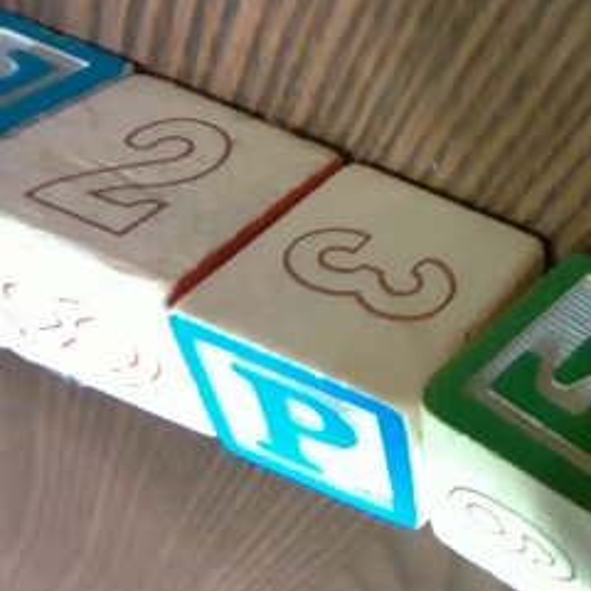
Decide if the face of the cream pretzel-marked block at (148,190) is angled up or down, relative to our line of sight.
Up.
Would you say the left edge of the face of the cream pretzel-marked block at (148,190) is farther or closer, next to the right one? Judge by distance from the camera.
Farther.
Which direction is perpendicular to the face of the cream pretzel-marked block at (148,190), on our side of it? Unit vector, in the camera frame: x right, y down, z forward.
[-0.18, -0.59, -0.78]
